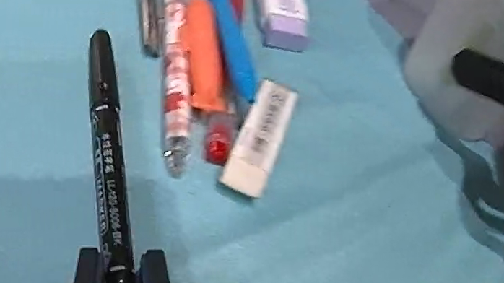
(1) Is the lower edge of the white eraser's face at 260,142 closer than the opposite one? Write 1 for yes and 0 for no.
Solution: 1
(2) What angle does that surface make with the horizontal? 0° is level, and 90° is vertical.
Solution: 3°.
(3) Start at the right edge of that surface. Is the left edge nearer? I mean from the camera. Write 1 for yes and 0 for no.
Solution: 1
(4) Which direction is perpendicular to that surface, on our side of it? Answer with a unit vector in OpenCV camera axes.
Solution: [0.33, -0.54, -0.77]
